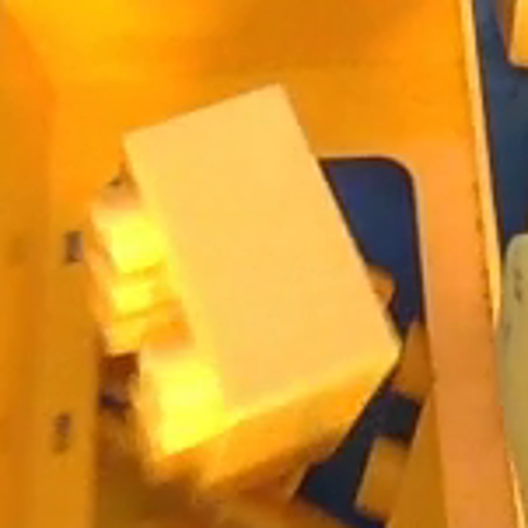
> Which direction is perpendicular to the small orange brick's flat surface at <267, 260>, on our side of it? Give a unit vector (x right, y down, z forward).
(0.13, -0.23, -0.96)
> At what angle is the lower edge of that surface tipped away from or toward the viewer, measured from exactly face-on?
14 degrees toward
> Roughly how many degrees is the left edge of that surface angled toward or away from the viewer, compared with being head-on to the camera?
8 degrees toward
